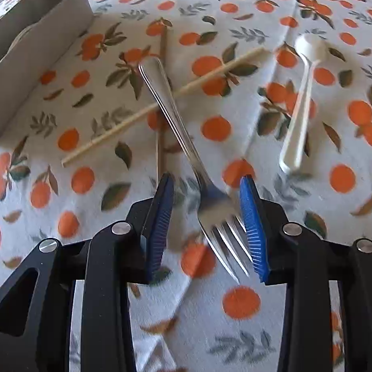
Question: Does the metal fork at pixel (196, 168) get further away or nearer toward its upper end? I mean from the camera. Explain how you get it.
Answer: Ends: upper (149, 56); lower (247, 278)
Axis, lower to upper (right, down, forward): [-0.35, -0.88, 0.33]
Result: Further away.

